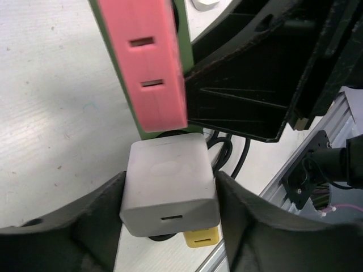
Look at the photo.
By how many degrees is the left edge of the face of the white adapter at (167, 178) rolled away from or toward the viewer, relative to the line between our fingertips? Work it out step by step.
Normal (right, down, forward): x=-0.15, y=-0.73, z=-0.67
Line between the fingertips: x=1.00, y=0.00, z=0.00
Result: away by 9 degrees

